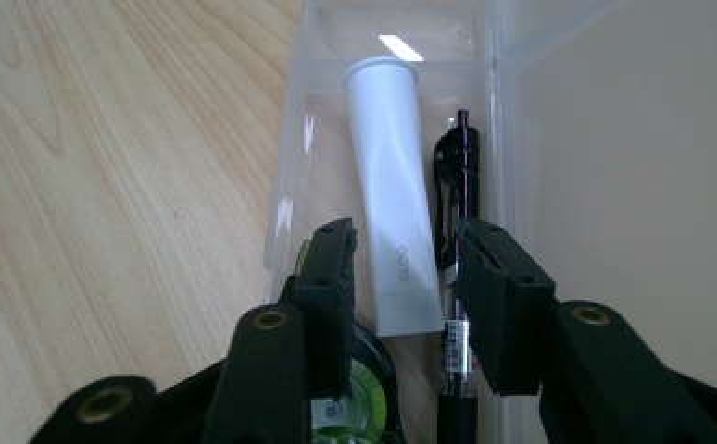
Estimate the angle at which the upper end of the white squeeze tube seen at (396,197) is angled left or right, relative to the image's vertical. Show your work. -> Ends: upper (376,58); lower (414,333)
Result: 8° left
